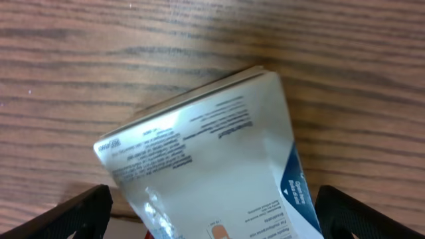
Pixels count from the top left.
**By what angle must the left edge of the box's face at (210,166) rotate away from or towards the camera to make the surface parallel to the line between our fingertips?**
turn it 2° away from the camera

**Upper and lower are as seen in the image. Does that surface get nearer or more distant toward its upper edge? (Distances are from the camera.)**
nearer

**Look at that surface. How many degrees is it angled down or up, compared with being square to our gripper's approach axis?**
8° up

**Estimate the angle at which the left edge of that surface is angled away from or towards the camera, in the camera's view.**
2° towards

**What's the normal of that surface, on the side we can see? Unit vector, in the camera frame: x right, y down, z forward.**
x=0.03, y=0.29, z=-0.96

